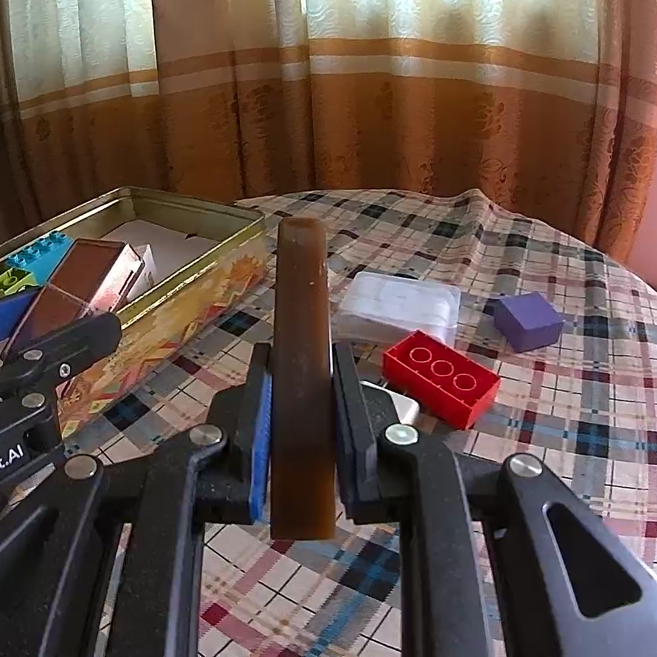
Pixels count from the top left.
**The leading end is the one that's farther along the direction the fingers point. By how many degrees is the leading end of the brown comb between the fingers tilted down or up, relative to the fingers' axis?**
39 degrees up

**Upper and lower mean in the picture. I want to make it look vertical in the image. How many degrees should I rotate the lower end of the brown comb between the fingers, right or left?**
0 degrees

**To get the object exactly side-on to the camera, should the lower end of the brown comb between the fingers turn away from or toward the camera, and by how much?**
turn it 21 degrees away from the camera

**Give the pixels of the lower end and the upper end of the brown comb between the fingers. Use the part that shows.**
(303, 539) and (302, 217)

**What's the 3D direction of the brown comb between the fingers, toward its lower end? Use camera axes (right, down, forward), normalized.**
x=0.04, y=0.91, z=-0.42

